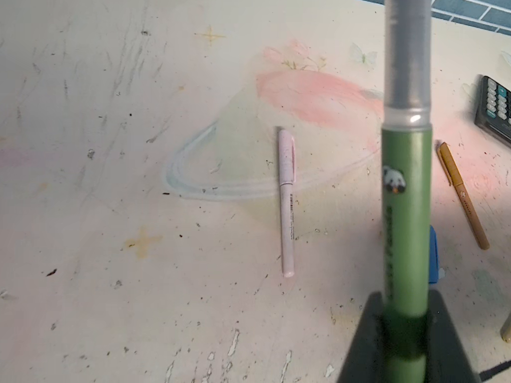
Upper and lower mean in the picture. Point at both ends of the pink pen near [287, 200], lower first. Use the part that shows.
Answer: [287, 277] and [286, 129]
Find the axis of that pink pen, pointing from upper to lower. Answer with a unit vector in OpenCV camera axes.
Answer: (0.01, 0.95, -0.31)
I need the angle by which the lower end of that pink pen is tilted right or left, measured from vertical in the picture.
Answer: right by 1°
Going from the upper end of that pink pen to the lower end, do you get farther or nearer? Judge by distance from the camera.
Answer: nearer
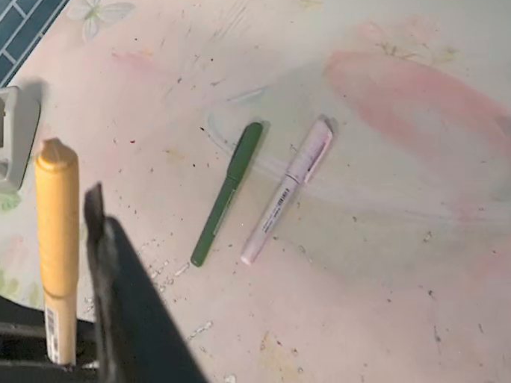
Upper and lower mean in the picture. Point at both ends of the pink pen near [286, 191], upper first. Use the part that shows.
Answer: [330, 121] and [242, 262]
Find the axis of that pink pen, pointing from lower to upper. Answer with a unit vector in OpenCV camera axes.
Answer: (0.57, -0.80, 0.17)
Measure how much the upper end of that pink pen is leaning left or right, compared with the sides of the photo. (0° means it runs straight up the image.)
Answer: right by 32°
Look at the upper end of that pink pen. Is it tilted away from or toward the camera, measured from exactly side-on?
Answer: away
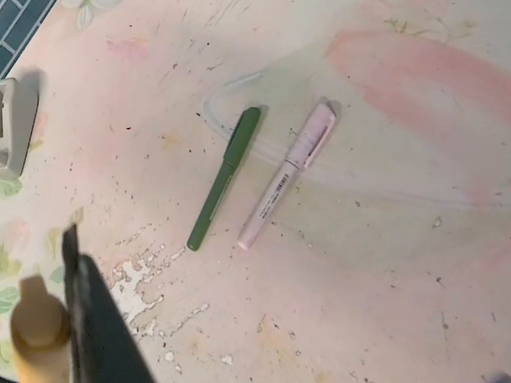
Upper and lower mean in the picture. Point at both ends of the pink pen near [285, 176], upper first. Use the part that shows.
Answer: [331, 105] and [240, 246]
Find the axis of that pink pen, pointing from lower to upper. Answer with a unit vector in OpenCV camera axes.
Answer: (0.57, -0.82, 0.09)
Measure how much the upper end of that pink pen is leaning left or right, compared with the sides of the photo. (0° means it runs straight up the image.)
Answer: right by 33°
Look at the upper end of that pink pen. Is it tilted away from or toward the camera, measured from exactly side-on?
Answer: away
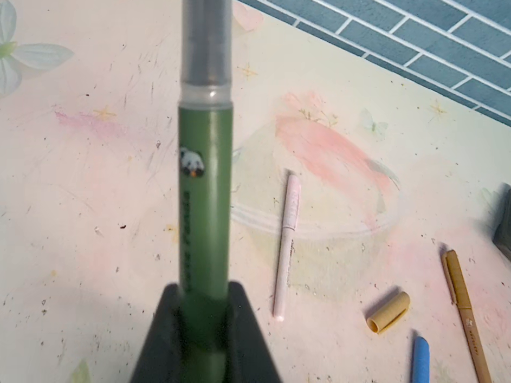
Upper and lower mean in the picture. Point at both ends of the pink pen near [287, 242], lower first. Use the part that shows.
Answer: [276, 319] and [296, 173]
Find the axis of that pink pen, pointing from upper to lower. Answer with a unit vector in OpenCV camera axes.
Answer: (-0.21, 0.89, -0.41)
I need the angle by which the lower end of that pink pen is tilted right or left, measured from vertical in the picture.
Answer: left by 8°
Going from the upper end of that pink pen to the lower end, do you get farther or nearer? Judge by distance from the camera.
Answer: nearer
